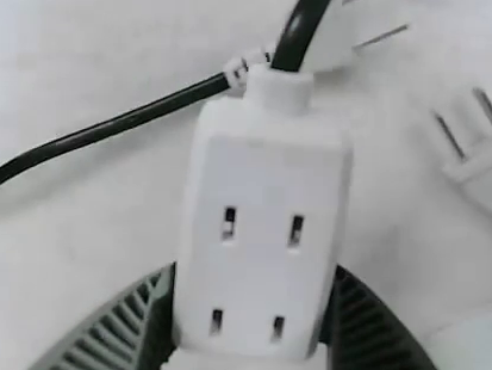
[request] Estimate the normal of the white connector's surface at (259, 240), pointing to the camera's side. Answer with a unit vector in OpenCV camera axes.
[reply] [-0.03, 0.29, -0.96]
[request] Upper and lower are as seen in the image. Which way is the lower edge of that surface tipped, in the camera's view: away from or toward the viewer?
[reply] Away
